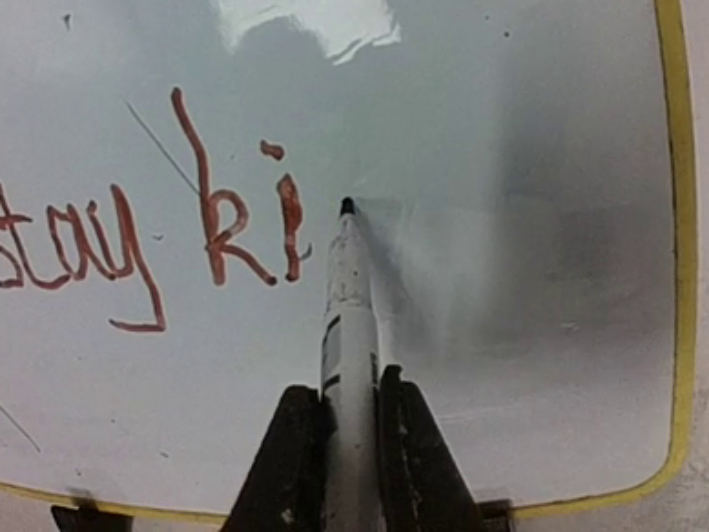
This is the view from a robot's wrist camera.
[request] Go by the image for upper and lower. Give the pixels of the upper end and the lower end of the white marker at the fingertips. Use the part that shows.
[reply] (345, 199) and (356, 531)
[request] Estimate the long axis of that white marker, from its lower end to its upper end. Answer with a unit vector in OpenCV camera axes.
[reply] x=-0.03, y=-0.50, z=0.87
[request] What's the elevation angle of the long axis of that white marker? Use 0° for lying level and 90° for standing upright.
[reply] 33°
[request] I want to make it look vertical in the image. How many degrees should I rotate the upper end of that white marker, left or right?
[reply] turn it right by 2°
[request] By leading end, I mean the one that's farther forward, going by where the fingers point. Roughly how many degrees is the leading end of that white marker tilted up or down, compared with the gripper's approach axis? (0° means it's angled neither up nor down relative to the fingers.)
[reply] down by 12°
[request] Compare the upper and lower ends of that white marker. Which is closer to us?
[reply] lower
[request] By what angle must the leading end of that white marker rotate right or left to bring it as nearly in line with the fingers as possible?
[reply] turn it right by 1°
